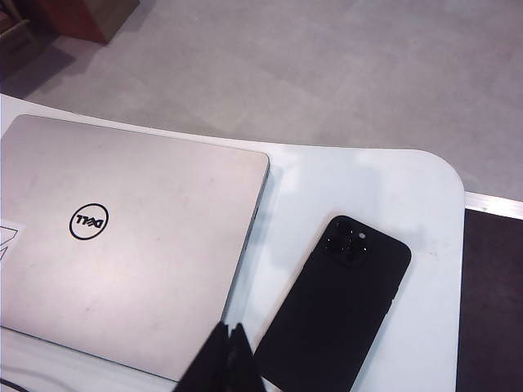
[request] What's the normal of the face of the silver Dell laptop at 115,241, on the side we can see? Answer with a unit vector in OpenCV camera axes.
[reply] x=-0.12, y=-0.46, z=-0.88
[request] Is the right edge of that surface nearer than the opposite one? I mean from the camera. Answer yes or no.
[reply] yes
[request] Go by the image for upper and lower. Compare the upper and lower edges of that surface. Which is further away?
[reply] the upper edge
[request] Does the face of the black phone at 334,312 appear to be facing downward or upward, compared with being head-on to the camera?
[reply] upward
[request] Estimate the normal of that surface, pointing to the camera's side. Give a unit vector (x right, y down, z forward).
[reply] x=-0.14, y=-0.47, z=-0.87
